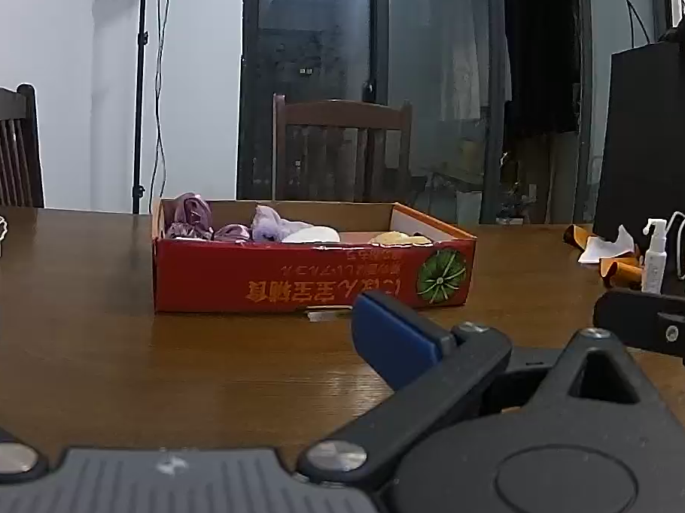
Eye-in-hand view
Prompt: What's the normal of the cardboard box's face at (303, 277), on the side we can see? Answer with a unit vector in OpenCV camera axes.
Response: (0.30, 0.31, -0.90)

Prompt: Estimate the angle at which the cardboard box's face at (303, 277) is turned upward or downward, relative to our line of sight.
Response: Downward by 21 deg.

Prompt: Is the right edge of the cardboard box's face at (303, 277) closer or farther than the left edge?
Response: Farther.

